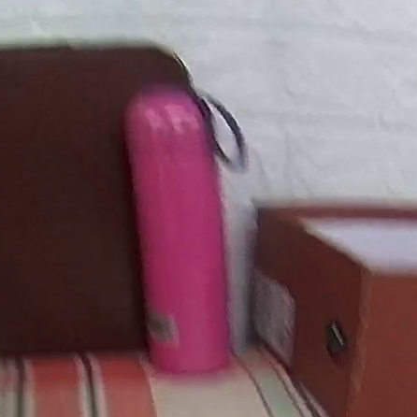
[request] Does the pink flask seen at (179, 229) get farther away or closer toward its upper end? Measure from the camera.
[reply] closer
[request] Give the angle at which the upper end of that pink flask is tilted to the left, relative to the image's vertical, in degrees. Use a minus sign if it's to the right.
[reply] 6
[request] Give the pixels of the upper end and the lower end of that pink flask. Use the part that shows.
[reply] (158, 87) and (188, 374)
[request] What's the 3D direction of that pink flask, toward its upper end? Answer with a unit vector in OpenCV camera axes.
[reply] (-0.07, -0.99, -0.12)
